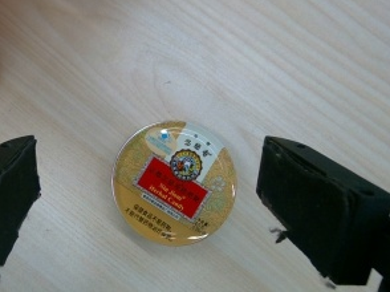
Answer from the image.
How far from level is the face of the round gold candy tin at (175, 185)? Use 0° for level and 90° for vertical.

0 degrees.

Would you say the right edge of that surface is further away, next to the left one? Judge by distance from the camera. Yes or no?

Yes.

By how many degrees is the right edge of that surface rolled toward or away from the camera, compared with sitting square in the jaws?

0 degrees.

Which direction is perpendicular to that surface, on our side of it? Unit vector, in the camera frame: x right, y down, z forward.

[0.26, -0.04, -0.96]

